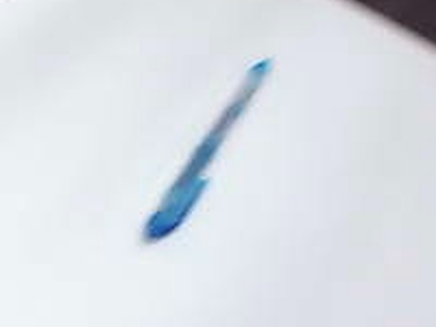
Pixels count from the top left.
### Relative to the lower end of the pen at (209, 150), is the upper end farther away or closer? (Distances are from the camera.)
Farther away.

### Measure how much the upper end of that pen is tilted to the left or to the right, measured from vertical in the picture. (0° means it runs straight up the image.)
31 deg right.

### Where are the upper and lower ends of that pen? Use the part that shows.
(265, 57) and (154, 241)

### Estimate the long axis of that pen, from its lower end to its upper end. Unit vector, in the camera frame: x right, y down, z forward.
(0.36, -0.63, 0.68)

